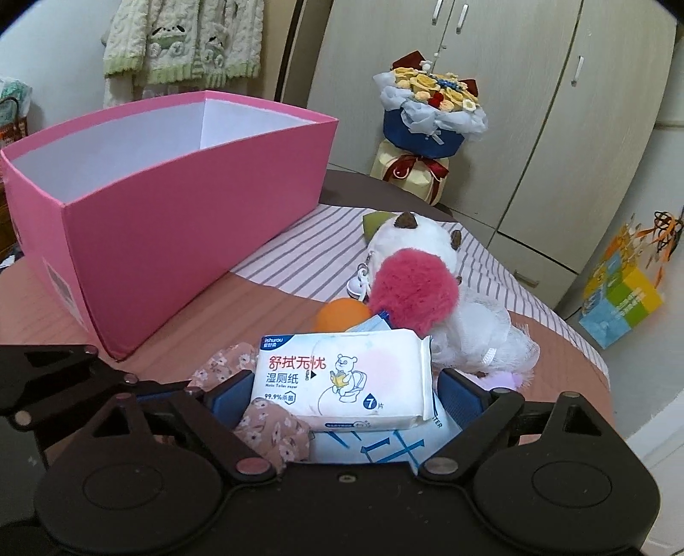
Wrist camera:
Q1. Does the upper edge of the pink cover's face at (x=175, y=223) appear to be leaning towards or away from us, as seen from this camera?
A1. Towards us

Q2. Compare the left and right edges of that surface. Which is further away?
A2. The right edge

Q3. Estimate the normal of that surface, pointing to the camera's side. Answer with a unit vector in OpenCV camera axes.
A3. [0.88, 0.43, -0.19]

